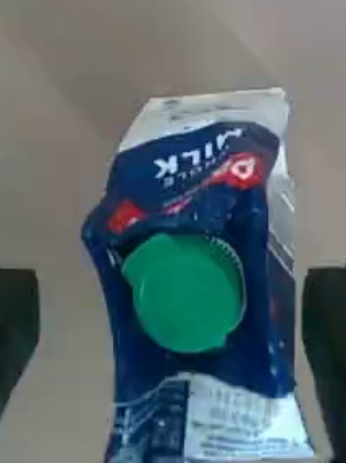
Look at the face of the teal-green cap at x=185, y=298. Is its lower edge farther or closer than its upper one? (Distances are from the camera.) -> Farther
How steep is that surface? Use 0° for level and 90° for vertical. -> 11°
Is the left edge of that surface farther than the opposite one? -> Yes
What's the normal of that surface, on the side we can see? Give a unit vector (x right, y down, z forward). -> [-0.16, 0.28, -0.95]
